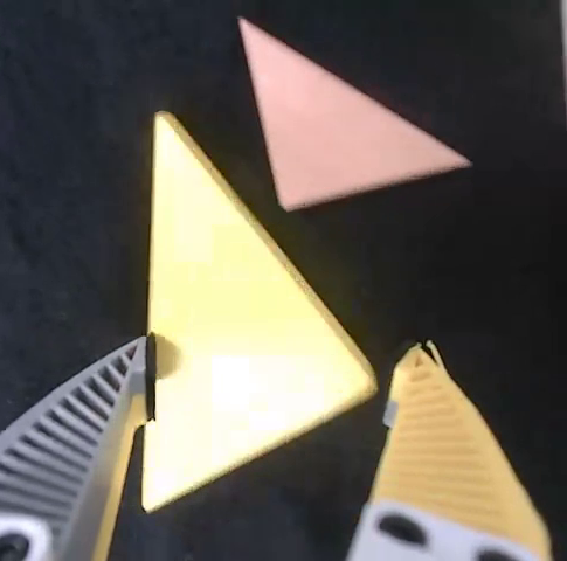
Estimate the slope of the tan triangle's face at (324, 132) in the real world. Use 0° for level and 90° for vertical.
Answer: 1 deg
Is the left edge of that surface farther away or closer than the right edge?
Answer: closer
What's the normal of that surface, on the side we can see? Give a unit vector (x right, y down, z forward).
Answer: x=0.13, y=0.33, z=-0.93
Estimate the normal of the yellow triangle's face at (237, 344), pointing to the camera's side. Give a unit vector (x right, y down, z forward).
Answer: x=0.00, y=0.33, z=-0.94
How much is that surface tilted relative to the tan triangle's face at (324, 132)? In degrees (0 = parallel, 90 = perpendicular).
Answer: 7 deg
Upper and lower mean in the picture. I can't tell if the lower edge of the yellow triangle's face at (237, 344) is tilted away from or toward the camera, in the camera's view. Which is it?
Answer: away
